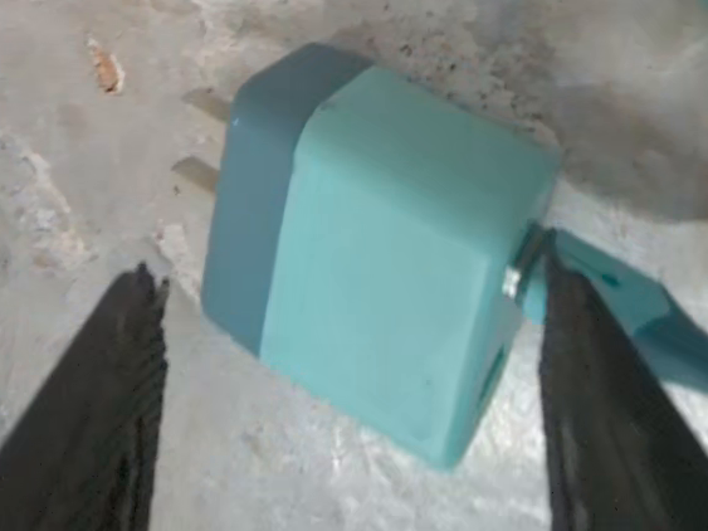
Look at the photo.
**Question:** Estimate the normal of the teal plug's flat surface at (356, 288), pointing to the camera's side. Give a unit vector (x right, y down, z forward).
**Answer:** [-0.43, 0.45, -0.78]

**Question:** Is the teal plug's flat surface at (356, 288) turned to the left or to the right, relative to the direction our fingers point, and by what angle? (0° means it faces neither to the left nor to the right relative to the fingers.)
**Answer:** 28° to the left

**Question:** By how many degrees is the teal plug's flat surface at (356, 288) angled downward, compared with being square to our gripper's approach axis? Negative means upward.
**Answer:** -22

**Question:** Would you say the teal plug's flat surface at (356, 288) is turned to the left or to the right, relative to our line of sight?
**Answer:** to the left

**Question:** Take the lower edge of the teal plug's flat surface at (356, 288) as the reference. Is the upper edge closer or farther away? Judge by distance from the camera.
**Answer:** closer

